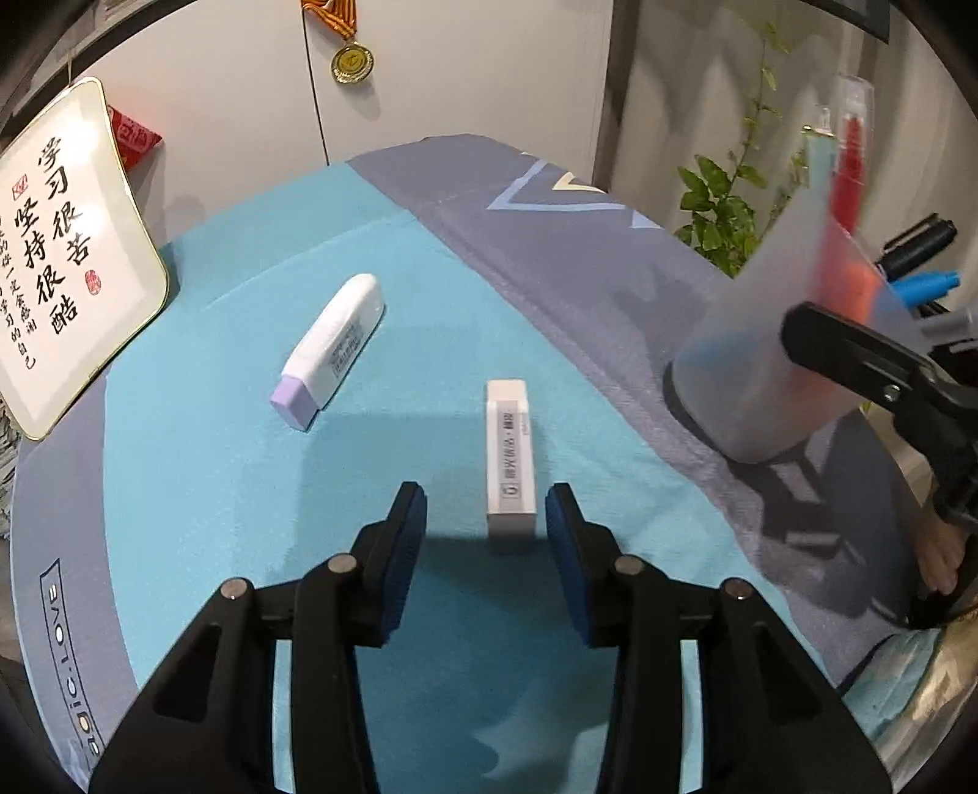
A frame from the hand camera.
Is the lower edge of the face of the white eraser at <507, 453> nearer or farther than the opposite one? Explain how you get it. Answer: Normal (right, down, forward): [-0.04, -0.58, -0.81]
Result: Nearer
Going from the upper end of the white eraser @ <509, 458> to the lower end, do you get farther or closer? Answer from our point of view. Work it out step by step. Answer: Ends: lower <515, 538>; upper <503, 378>
Axis, upper to lower (right, down, forward): [0.04, 0.82, -0.58]
Result: Closer
